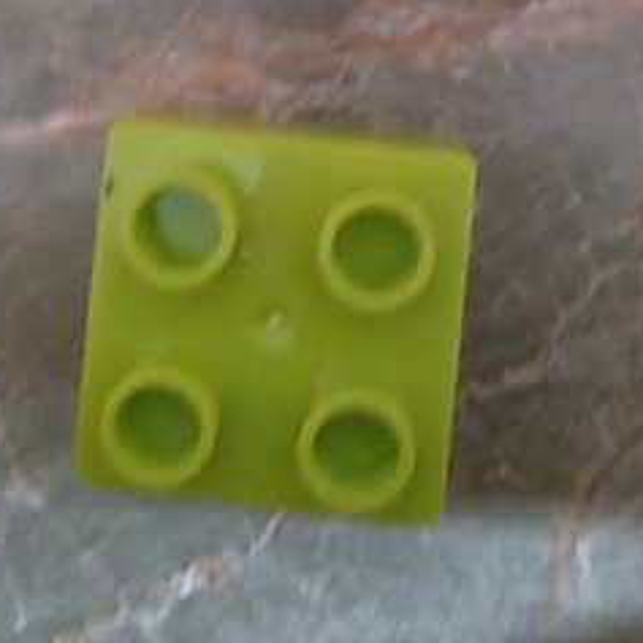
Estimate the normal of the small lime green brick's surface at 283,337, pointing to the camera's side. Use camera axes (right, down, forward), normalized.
x=-0.09, y=0.24, z=-0.97

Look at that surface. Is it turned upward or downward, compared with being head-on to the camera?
Down.

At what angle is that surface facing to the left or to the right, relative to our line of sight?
Left by 7 degrees.

